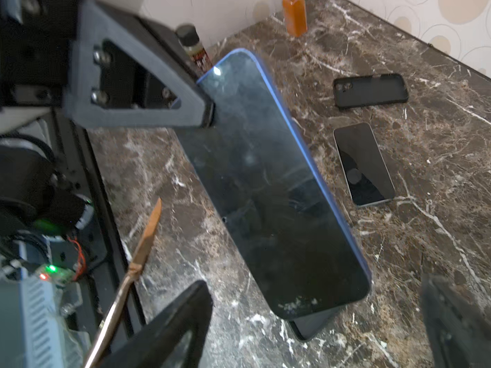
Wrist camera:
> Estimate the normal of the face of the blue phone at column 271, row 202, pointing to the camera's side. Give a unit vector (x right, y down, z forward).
[-0.53, 0.29, -0.80]
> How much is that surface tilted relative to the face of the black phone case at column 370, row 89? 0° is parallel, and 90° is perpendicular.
44°
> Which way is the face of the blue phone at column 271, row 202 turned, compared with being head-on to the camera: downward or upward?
Down
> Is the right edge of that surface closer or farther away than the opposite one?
Closer
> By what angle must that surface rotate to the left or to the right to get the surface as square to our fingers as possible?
Turn it 17° right
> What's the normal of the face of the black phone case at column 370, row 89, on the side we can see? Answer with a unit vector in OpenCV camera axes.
[-0.32, -0.43, -0.84]
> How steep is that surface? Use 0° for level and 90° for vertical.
0°
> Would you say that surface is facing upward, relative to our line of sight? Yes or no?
Yes
